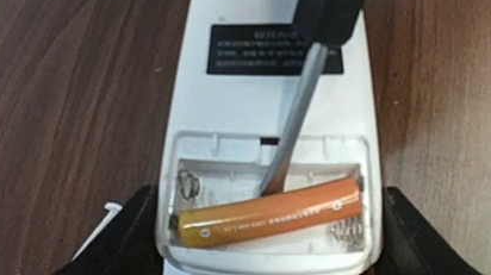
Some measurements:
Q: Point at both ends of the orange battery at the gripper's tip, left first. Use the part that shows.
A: (177, 232) and (361, 194)
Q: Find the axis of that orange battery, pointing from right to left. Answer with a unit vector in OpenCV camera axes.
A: (-0.98, 0.19, -0.01)
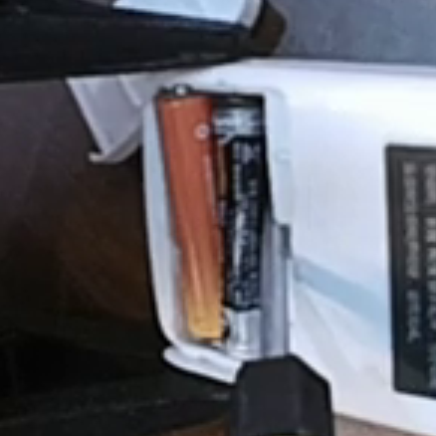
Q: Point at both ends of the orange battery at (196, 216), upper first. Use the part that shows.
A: (184, 89) and (208, 343)
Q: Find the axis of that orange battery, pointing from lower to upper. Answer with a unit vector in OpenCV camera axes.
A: (-0.09, -0.94, -0.32)
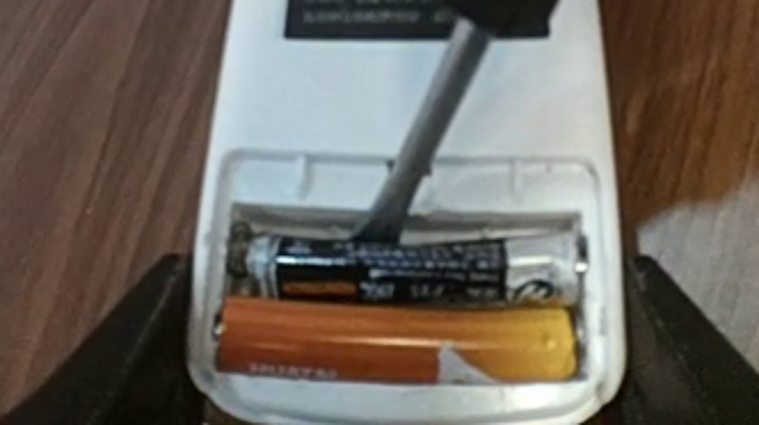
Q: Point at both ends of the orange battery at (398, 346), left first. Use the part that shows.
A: (219, 333) and (577, 344)
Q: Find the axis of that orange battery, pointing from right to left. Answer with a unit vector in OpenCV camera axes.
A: (-1.00, -0.05, -0.01)
